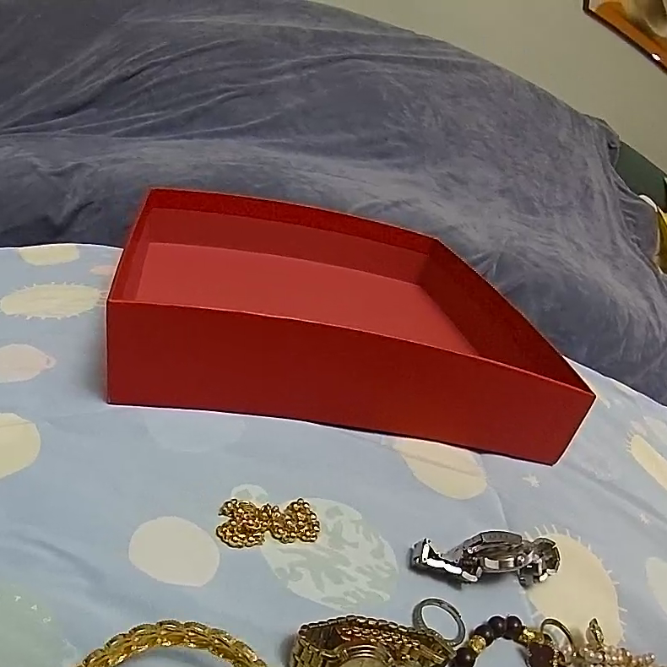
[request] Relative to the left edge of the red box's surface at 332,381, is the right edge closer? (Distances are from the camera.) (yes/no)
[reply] no
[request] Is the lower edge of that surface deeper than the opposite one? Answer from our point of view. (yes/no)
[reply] yes
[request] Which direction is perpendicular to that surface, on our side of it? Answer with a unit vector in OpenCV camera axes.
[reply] (0.20, 0.46, -0.86)
